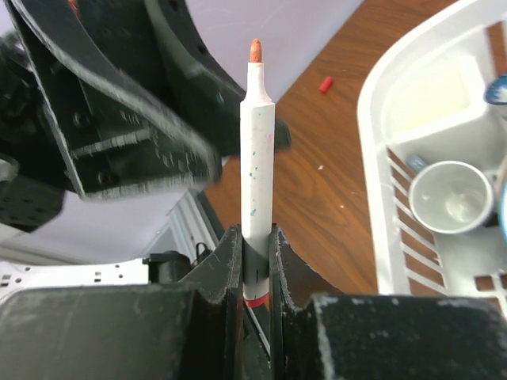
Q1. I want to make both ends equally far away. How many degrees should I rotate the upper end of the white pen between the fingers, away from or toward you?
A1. Turn it 20 degrees away from me

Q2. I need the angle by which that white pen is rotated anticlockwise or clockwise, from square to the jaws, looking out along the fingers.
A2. 0 degrees

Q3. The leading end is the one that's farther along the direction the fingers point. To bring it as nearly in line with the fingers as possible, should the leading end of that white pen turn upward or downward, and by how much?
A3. Turn it 60 degrees down

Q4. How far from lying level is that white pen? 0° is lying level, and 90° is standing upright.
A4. 36 degrees

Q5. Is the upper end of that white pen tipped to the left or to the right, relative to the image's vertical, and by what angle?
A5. 0 degrees

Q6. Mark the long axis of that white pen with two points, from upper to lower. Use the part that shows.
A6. (x=257, y=39) and (x=256, y=306)

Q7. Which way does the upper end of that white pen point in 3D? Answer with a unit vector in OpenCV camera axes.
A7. x=0.00, y=-0.94, z=-0.33

